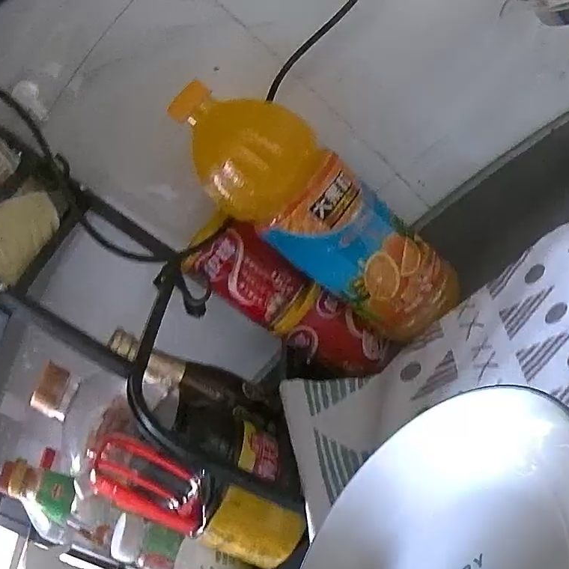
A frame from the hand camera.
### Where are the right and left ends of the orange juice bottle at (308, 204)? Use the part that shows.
(437, 323) and (181, 91)

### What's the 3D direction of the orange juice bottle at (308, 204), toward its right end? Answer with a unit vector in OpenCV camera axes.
x=0.76, y=0.61, z=0.21

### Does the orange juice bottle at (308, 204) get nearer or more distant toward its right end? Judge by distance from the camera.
more distant

